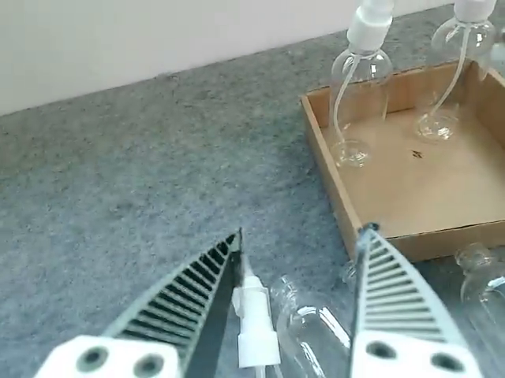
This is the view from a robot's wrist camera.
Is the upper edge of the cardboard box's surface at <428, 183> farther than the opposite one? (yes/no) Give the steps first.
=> Normal (right, down, forward): (-0.14, -0.62, -0.77)
Result: Yes
